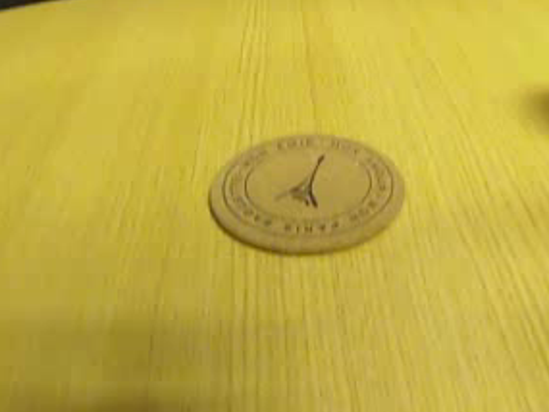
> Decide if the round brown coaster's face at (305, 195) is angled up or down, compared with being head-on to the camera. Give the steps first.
Normal (right, down, forward): (-0.06, -0.75, -0.66)
Result: up
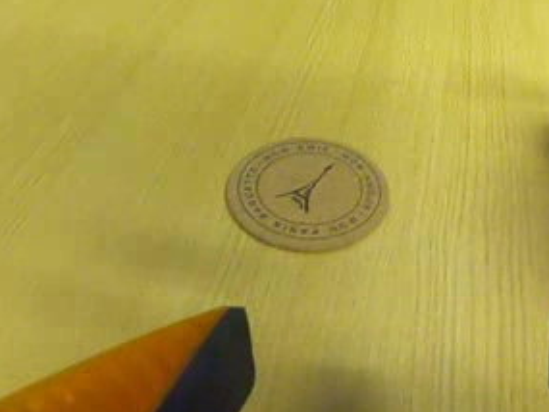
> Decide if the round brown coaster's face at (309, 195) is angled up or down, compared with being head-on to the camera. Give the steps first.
Normal (right, down, forward): (-0.03, -0.60, -0.80)
Result: up
